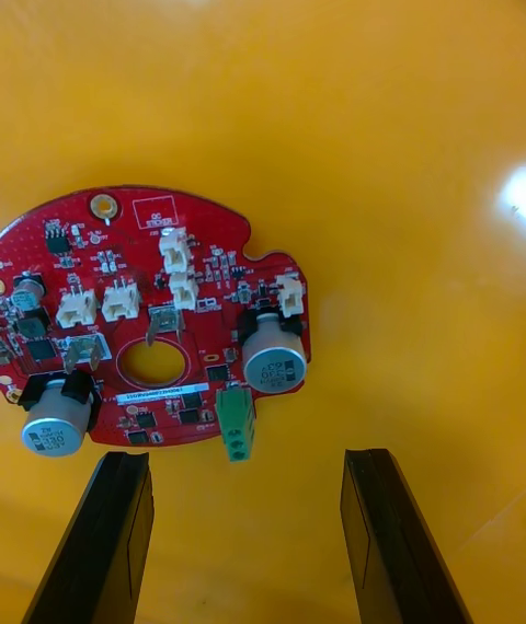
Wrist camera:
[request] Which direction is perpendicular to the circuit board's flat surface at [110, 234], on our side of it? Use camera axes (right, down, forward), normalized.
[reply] [0.11, 0.60, -0.80]
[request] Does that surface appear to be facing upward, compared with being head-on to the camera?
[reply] No
